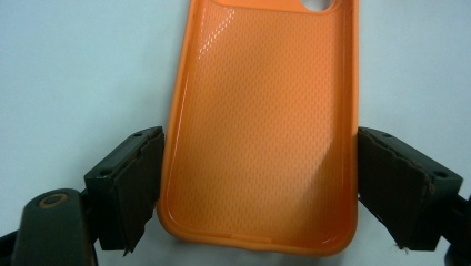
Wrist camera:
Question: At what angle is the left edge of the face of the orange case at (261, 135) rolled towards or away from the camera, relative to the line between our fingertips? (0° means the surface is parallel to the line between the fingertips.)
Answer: Away by 1 degree

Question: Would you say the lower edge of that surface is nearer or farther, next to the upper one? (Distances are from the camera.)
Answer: Nearer

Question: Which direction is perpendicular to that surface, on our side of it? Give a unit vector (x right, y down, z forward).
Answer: [-0.02, -0.23, -0.97]

